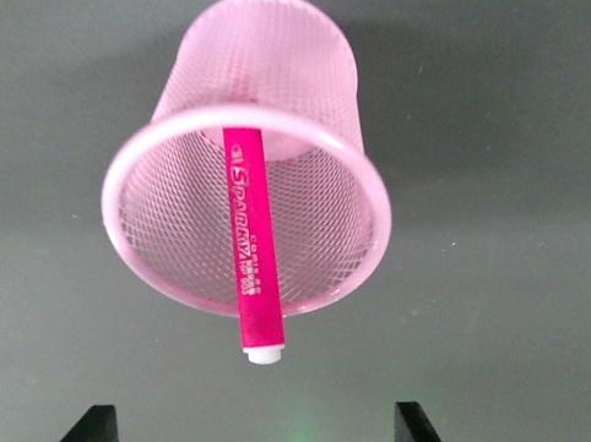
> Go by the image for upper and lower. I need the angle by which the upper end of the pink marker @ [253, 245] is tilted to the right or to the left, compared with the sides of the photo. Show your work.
Ends: upper [241, 126]; lower [264, 364]
Result: 5 degrees left
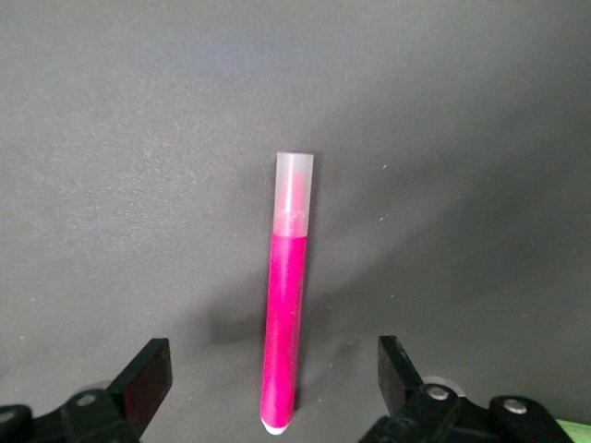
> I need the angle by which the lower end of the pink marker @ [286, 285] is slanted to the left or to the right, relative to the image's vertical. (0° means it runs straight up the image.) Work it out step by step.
Ends: lower [275, 434]; upper [295, 153]
Result: 4 degrees left
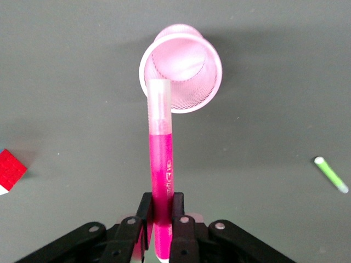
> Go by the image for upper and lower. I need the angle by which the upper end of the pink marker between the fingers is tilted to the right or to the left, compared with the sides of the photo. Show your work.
Ends: upper [158, 79]; lower [165, 262]
Result: 2 degrees left
